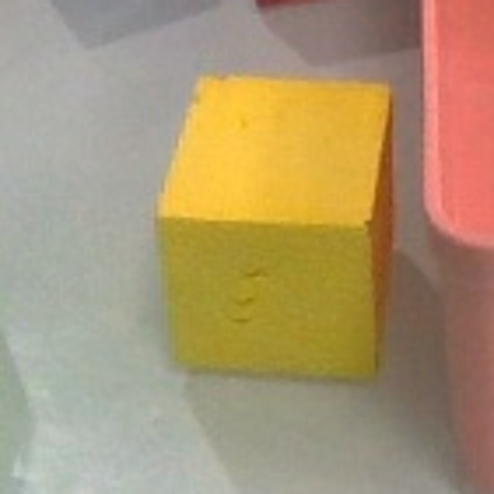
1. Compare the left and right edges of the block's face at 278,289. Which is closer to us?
the right edge
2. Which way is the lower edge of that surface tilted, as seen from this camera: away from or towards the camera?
away from the camera
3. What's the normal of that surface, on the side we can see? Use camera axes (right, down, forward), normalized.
(-0.19, 0.70, -0.69)
